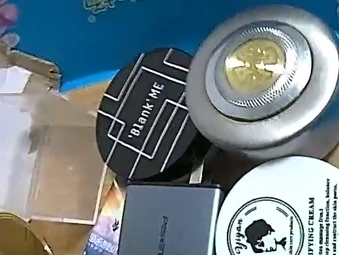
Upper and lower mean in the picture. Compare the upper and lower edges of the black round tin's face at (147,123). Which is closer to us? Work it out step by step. Normal (right, down, forward): [-0.49, -0.29, -0.82]
Result: Lower.
